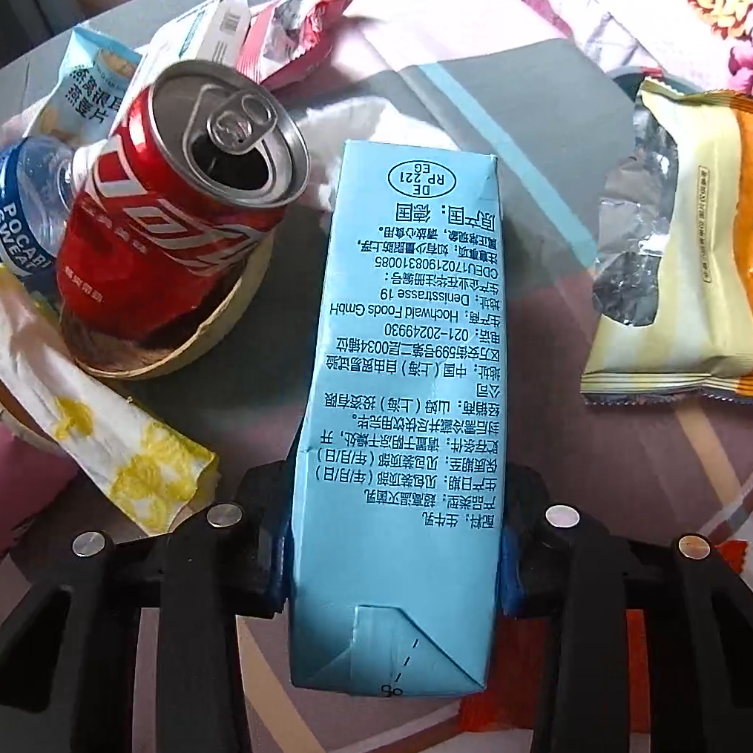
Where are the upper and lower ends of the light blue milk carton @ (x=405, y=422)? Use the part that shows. (x=418, y=143) and (x=386, y=696)
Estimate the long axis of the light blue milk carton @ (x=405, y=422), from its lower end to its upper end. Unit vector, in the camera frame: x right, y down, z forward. [0.07, -0.98, 0.18]
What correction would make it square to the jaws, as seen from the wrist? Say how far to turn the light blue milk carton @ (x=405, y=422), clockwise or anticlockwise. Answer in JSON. {"turn": "anticlockwise", "degrees": 4}
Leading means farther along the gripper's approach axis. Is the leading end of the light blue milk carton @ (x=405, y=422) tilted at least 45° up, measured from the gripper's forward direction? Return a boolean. True
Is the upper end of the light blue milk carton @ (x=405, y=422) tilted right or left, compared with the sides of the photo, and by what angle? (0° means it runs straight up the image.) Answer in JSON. {"direction": "right", "degrees": 3}
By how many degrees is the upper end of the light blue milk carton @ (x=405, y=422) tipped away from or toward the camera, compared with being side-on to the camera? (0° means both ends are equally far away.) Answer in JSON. {"direction": "away", "degrees": 7}
